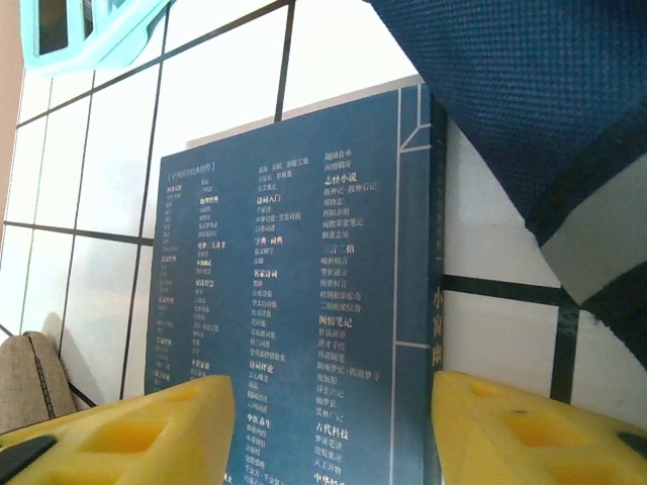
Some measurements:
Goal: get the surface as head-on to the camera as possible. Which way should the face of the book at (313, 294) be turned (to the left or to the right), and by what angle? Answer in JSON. {"turn": "right", "degrees": 39}
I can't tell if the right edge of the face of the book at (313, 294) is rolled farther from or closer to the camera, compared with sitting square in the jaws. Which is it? Closer.
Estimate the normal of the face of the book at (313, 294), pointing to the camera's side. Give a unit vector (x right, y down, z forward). (-0.61, -0.09, -0.78)
